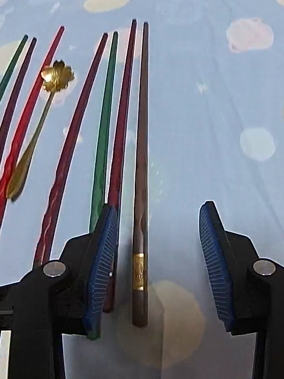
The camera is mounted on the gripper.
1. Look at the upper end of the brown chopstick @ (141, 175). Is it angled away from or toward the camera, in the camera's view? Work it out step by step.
Ends: upper (146, 22); lower (139, 327)
Axis, lower to upper (right, down, forward): (0.02, -0.92, 0.39)
Result: away
